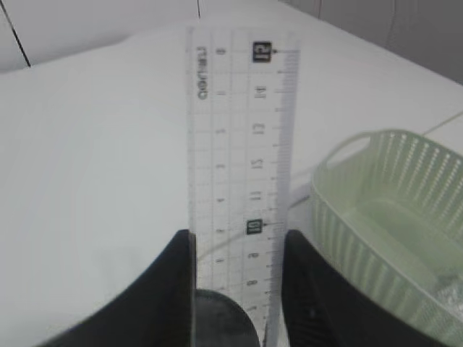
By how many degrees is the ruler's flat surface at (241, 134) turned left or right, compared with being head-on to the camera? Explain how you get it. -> Normal (right, down, forward): (0.05, 0.25, -0.97)
Result: 5 degrees right
